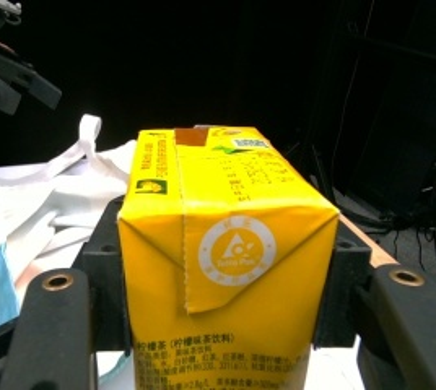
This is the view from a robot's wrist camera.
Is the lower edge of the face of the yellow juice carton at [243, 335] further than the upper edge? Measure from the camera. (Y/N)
Y
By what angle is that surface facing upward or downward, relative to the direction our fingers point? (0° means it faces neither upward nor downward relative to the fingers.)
6 degrees down
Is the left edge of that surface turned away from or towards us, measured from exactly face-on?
towards
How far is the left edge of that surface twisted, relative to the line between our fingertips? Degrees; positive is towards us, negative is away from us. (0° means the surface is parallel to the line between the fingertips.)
4
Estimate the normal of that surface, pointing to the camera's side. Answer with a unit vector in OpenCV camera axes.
[0.17, 0.41, -0.90]
